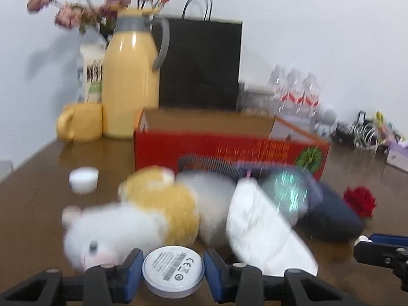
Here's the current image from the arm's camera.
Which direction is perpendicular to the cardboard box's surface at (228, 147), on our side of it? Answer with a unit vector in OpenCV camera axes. [0.18, 0.37, -0.91]
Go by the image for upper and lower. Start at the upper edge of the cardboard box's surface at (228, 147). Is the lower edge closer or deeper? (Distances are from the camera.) Deeper
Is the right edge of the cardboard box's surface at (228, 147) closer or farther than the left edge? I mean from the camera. Farther
